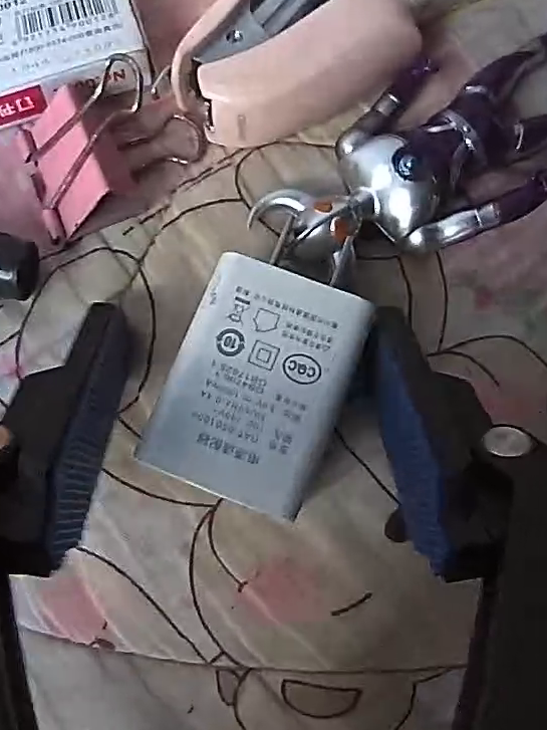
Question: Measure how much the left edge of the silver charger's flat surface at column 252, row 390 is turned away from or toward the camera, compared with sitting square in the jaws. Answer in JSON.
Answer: {"direction": "away", "degrees": 3}

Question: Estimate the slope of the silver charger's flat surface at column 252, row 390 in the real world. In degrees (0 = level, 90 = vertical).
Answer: 8 deg

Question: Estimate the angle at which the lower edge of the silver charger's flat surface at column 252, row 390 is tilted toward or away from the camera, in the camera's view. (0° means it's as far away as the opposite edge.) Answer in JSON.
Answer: {"direction": "toward", "degrees": 4}

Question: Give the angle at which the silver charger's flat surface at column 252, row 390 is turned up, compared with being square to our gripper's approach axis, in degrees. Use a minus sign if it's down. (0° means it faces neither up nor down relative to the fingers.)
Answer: 40

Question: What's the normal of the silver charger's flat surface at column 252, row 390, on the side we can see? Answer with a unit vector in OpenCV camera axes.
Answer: [0.01, -0.10, -0.99]

